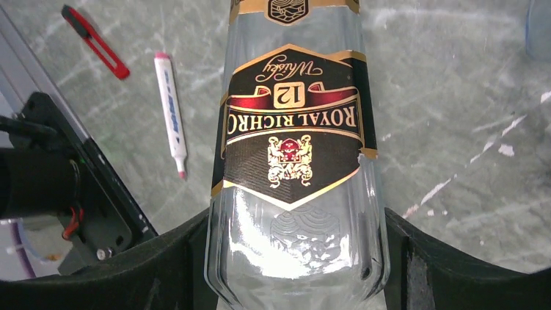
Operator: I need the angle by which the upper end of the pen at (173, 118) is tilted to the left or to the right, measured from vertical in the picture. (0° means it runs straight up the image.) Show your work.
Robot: Ends: upper (160, 52); lower (184, 179)
Result: 10 deg left
